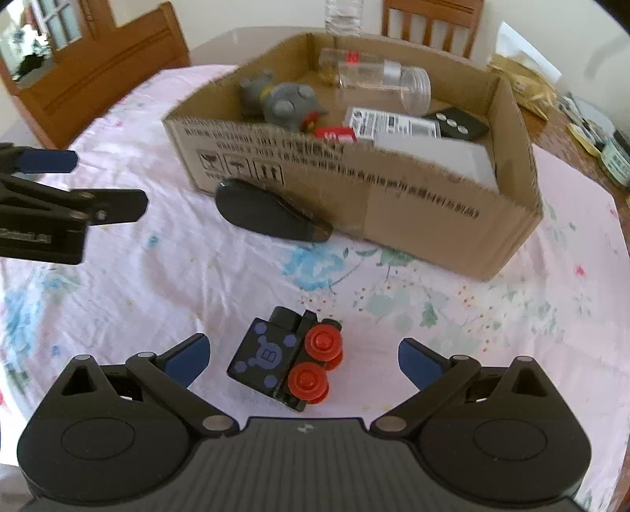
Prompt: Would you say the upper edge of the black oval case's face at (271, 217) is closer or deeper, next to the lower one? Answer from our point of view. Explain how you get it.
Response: Normal (right, down, forward): [-0.34, 0.65, -0.68]
Result: closer

